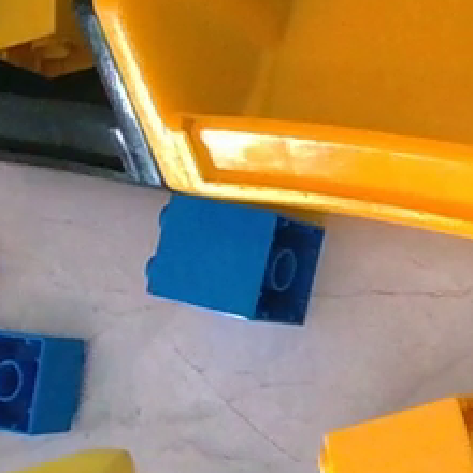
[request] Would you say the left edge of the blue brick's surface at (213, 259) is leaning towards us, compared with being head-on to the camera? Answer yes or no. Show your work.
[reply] Normal (right, down, forward): (-0.54, -0.15, -0.83)
Result: no
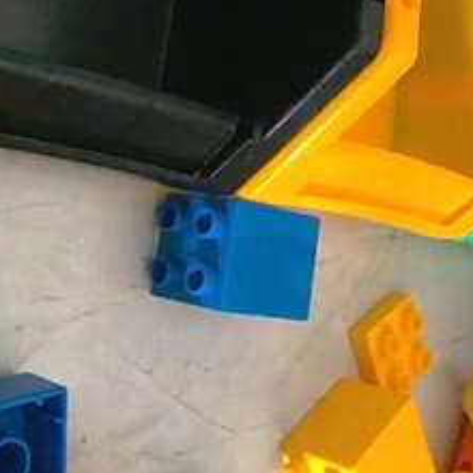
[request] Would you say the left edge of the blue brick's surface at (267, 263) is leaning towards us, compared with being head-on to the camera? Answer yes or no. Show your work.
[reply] Normal (right, down, forward): (0.69, 0.10, -0.72)
Result: yes
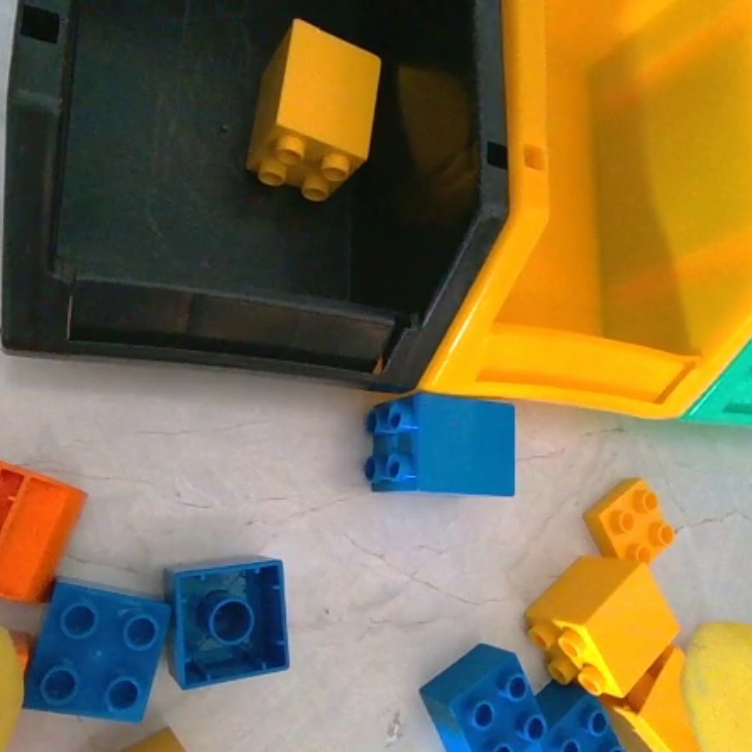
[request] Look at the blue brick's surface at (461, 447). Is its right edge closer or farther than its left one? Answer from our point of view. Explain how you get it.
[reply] Normal (right, down, forward): (0.45, -0.16, -0.88)
Result: farther
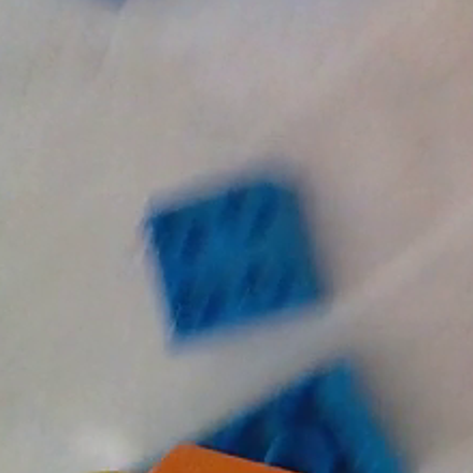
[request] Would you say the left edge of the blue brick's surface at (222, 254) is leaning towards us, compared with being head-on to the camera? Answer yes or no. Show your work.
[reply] Normal (right, down, forward): (-0.39, -0.10, -0.92)
Result: no
